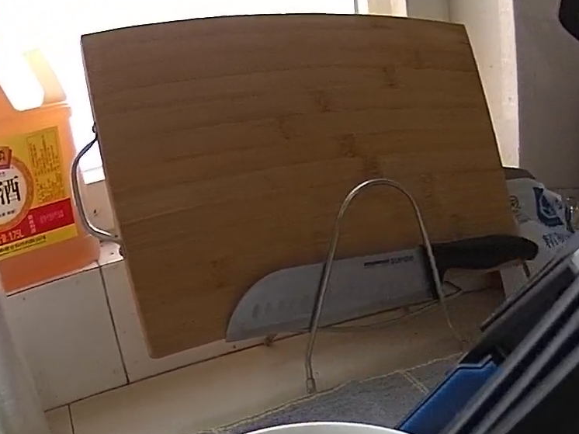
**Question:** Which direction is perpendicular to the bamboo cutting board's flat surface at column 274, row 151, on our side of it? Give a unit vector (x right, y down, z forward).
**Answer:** x=0.39, y=-0.18, z=-0.90

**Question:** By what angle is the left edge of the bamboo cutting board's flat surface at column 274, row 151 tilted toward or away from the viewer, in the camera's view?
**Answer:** Toward the viewer by 23°.

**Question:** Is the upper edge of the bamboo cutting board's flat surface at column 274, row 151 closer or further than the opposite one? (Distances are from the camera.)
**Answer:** Further.

